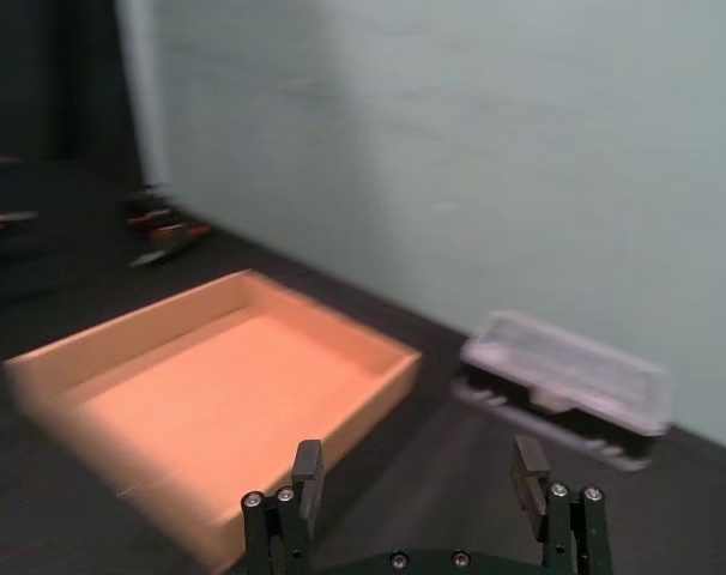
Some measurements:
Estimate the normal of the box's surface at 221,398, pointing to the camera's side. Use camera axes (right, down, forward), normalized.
x=0.14, y=-0.87, z=-0.47
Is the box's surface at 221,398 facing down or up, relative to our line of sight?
up
